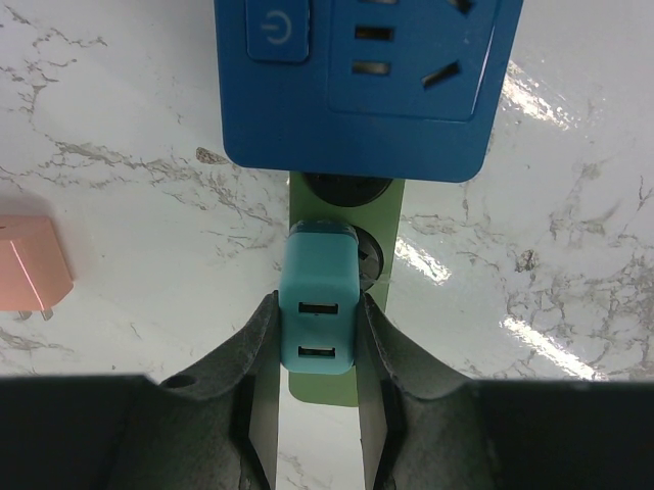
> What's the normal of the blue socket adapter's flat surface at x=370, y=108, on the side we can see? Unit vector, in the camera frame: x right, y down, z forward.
x=-0.05, y=0.49, z=-0.87
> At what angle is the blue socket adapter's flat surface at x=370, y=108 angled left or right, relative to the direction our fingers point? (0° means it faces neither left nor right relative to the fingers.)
3 degrees left
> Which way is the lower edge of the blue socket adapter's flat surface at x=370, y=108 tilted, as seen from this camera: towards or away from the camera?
Away
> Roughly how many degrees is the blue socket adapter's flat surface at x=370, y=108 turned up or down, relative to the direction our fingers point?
20 degrees up
